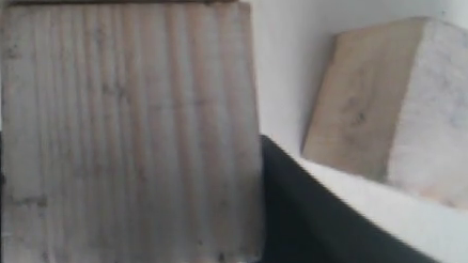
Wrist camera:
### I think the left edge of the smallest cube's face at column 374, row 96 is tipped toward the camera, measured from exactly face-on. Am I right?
No

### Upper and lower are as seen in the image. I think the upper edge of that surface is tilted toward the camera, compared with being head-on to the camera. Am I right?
No

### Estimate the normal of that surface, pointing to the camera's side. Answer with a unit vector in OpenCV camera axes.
(-0.90, -0.29, -0.32)

